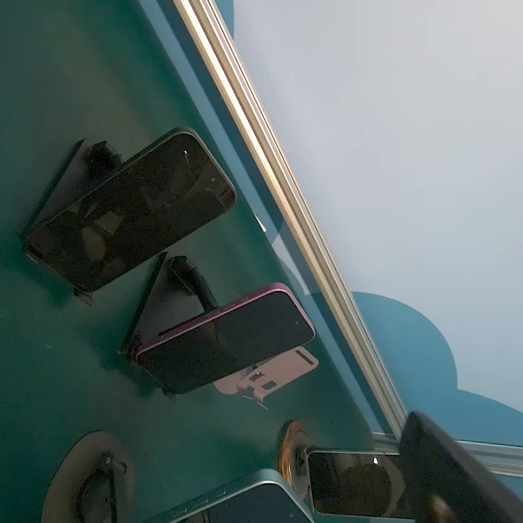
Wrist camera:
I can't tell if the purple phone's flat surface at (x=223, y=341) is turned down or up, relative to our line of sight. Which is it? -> down
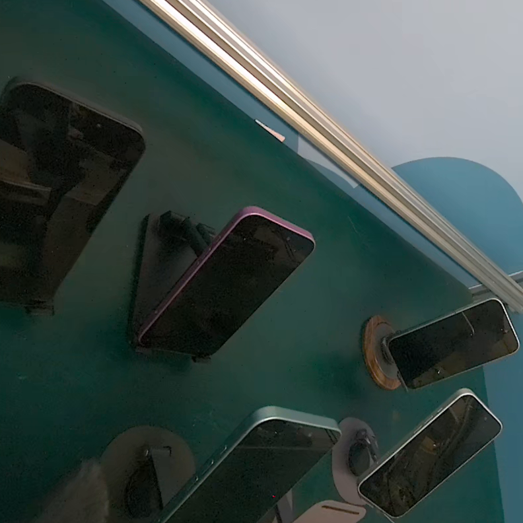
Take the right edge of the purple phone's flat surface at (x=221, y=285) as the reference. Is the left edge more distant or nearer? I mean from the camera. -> nearer
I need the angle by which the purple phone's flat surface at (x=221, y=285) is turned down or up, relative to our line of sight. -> down by 50°
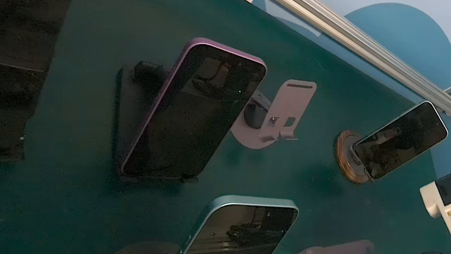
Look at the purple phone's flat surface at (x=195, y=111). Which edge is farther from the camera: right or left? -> right
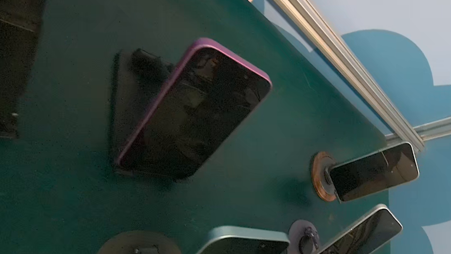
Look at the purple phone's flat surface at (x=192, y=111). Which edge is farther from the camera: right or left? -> right
